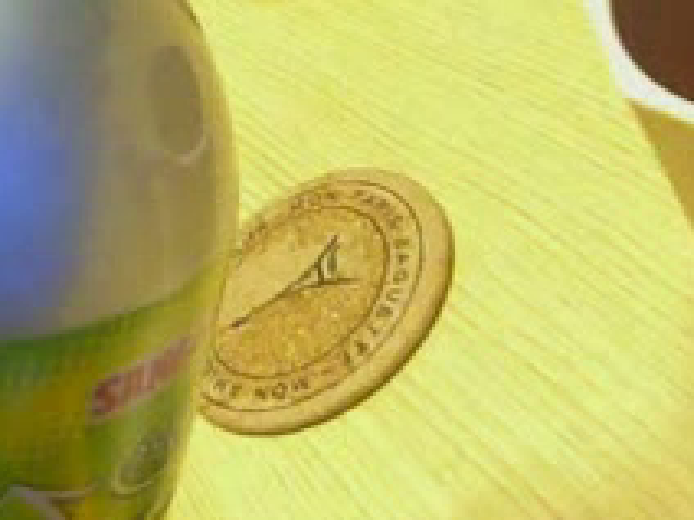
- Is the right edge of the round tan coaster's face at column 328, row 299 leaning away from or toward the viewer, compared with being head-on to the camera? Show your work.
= Normal (right, down, forward): x=-0.50, y=-0.53, z=-0.68
Result: toward
